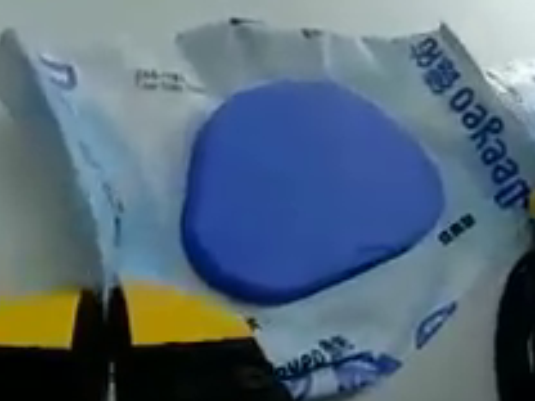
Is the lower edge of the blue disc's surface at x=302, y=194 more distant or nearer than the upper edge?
Nearer.
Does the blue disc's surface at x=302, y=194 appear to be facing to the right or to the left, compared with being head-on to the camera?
Right.
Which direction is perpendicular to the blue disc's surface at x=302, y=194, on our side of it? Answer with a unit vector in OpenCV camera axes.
[0.50, -0.36, -0.79]
